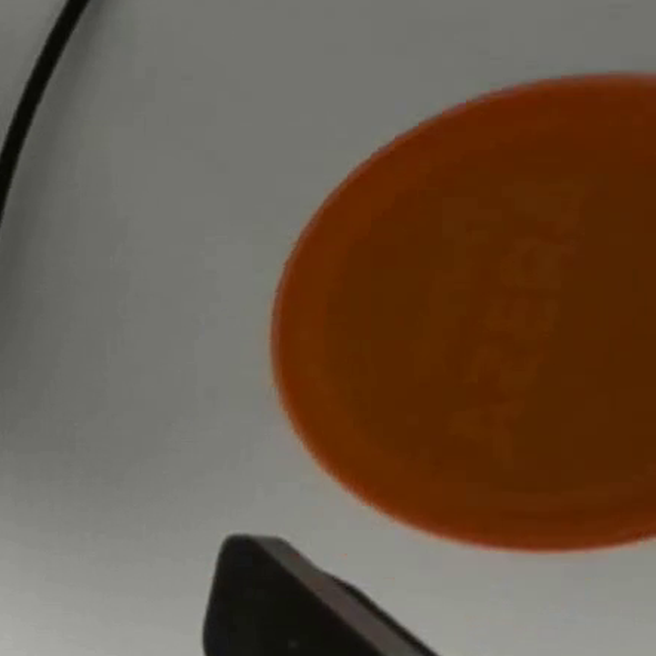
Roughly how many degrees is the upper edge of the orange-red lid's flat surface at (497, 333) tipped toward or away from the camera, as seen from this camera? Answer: 4° toward
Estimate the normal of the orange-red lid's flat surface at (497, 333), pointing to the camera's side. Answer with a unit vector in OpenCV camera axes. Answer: (-0.14, 0.06, -0.99)
